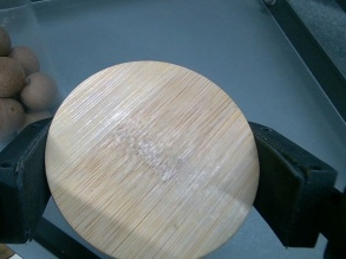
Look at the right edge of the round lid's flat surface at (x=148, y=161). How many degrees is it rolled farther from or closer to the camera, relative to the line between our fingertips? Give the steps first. Normal (right, down, forward): [0.18, -0.40, -0.90]
Line between the fingertips: [0.98, 0.00, 0.20]
Result: 0°.
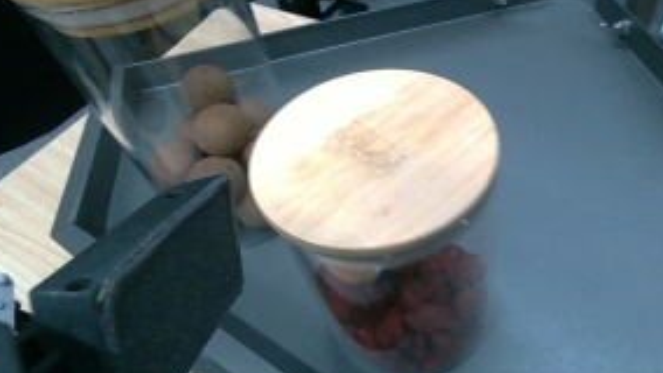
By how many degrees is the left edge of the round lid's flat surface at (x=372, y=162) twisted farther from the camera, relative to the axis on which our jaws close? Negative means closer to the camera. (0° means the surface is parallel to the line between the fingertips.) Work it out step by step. Normal (right, down, forward): [-0.21, -0.64, -0.74]
Line between the fingertips: [0.99, 0.01, -0.17]
Result: 5
